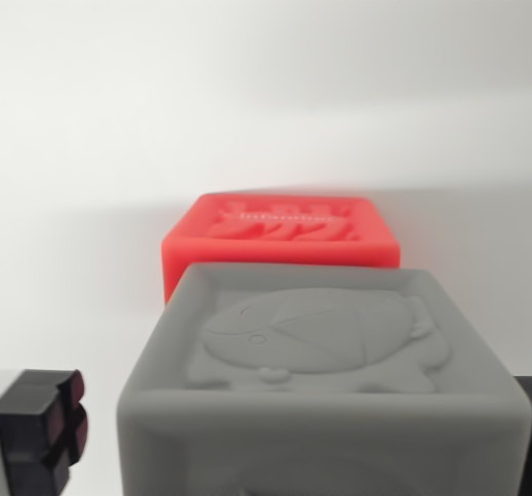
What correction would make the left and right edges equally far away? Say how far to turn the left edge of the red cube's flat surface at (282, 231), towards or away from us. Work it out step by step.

Normal (right, down, forward): (0.01, -0.94, -0.34)
Result: Turn it away from us by 4 degrees.

